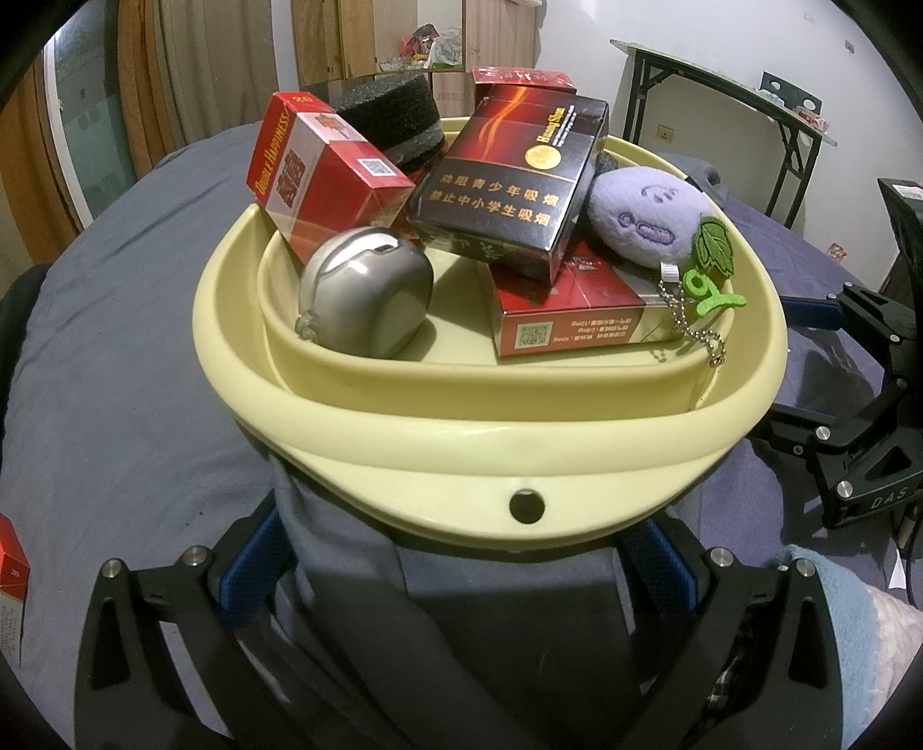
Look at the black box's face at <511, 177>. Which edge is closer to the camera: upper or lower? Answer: Lower
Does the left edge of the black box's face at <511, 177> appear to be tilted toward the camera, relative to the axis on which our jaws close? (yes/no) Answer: No
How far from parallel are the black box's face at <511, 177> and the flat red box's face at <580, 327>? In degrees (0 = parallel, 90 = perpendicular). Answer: 62°
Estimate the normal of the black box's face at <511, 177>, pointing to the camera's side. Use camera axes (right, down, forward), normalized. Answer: (-0.20, -0.21, -0.96)
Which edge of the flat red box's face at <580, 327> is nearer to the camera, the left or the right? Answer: Left
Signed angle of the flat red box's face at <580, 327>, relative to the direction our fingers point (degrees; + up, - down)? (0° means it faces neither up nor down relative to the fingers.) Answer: -31
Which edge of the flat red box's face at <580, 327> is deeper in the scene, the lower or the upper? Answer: Lower
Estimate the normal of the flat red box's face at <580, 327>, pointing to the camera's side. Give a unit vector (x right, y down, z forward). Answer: (0.15, 0.71, -0.68)
